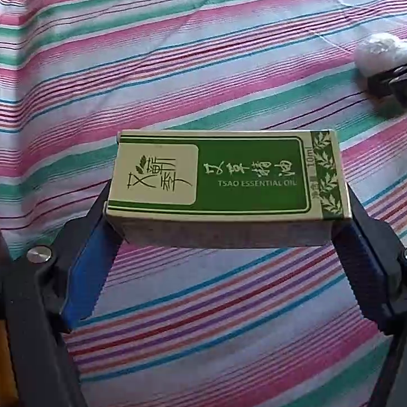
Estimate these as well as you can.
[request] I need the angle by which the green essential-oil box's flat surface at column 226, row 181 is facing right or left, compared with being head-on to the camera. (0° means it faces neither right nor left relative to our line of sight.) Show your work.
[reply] Normal (right, down, forward): x=-0.07, y=-0.37, z=-0.93
Result: 1° left
